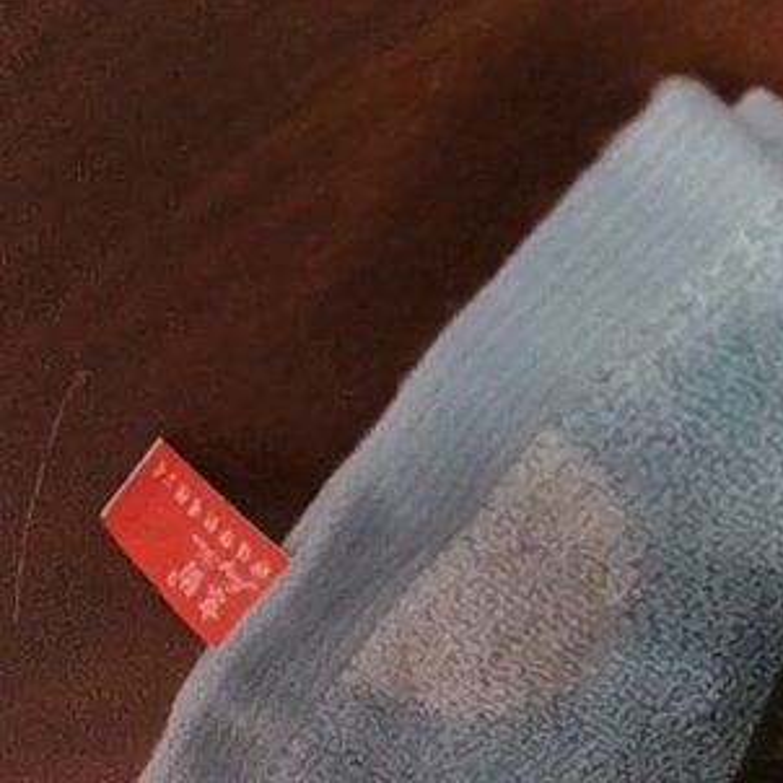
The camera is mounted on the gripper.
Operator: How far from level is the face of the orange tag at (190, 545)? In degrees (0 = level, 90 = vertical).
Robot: 31°
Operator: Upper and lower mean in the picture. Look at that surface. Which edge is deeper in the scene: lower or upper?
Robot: upper
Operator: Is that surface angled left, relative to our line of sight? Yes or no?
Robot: yes
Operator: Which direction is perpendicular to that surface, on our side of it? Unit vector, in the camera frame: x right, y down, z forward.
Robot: [-0.61, -0.29, -0.74]
